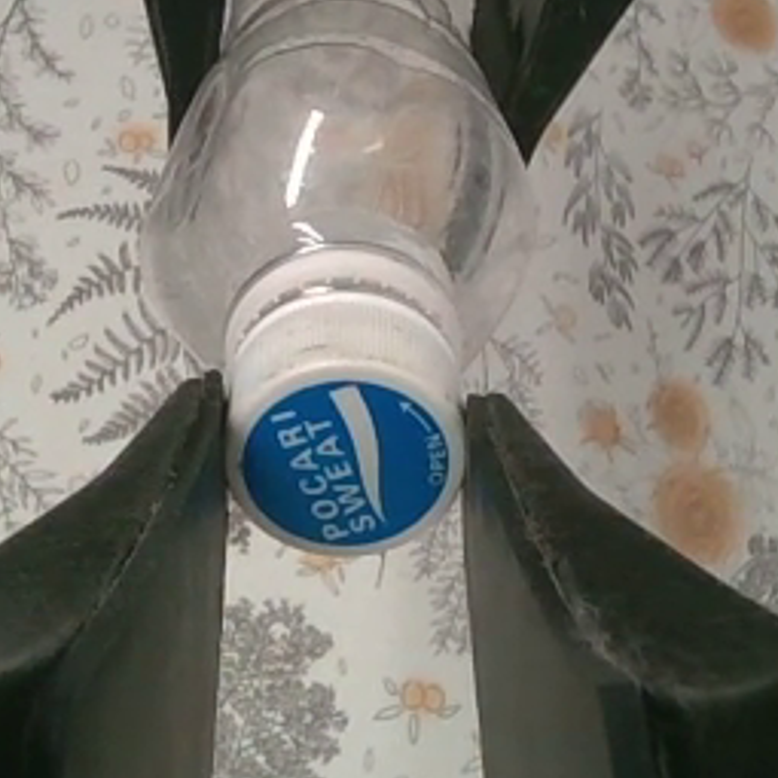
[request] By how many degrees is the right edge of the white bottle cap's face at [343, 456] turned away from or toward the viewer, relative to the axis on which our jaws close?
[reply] away by 2°
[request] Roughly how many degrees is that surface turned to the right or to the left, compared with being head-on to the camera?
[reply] right by 1°
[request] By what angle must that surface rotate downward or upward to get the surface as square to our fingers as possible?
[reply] turn it down by 23°
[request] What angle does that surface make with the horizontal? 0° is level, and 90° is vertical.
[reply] 50°
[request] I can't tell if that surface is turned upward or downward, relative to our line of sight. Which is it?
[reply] down
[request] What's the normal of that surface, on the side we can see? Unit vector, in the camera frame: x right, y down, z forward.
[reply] [0.05, 0.53, -0.84]
